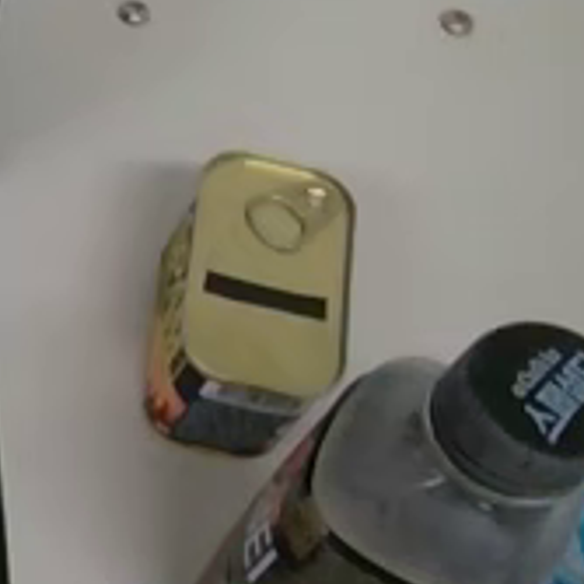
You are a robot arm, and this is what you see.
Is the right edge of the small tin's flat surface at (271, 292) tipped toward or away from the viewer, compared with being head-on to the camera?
away
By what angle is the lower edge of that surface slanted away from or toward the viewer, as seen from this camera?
35° toward
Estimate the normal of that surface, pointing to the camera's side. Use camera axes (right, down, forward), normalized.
(0.38, -0.53, -0.76)
